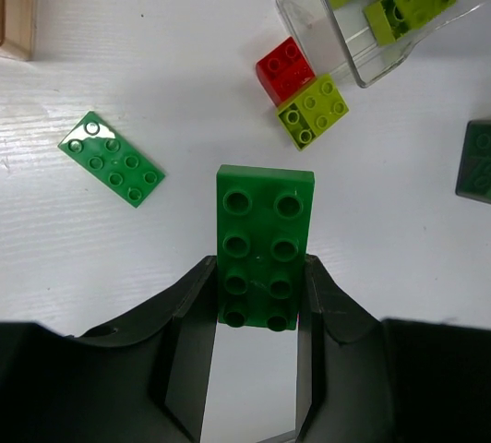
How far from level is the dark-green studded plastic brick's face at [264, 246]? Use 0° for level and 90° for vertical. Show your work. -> Normal (right, down, forward): [-0.13, 0.44, -0.89]
Up: [0.28, 0.24, -0.93]
Result: 26°.
